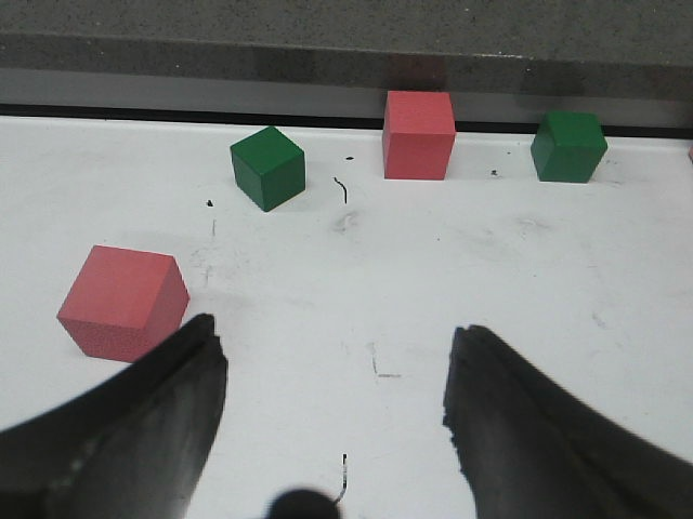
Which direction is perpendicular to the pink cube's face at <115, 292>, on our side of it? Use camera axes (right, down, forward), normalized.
(0.06, -0.57, -0.82)
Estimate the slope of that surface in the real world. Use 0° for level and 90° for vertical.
1 degree
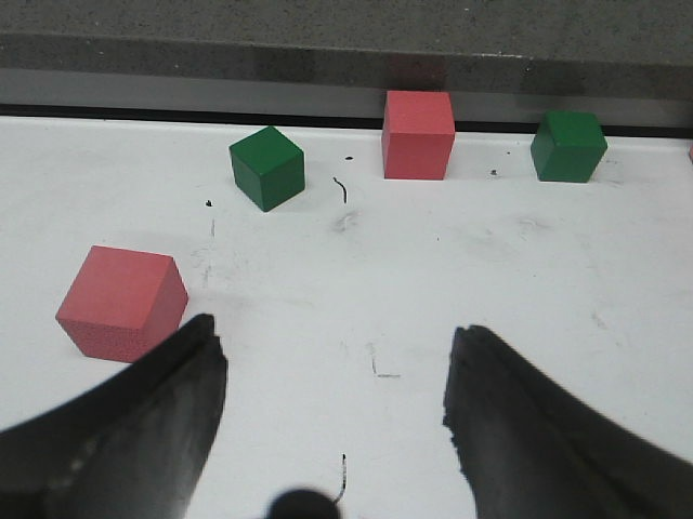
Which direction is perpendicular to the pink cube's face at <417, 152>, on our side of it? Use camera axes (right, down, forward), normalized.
(-0.01, 0.83, -0.56)
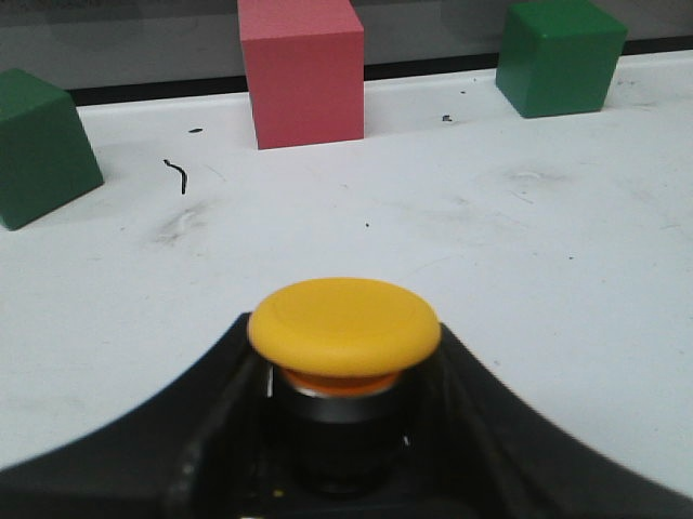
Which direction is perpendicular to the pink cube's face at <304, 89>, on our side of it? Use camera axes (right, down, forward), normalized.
(0.16, 0.70, -0.69)
